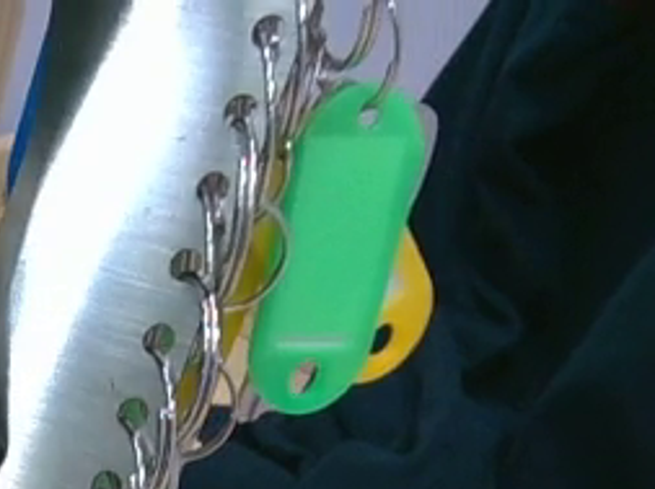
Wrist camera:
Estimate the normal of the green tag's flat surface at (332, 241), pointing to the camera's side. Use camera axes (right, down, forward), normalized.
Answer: (0.24, 0.31, -0.92)
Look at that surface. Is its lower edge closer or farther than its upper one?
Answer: Farther
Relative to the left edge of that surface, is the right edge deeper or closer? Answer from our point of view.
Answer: Deeper
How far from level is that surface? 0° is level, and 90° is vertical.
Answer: 84 degrees
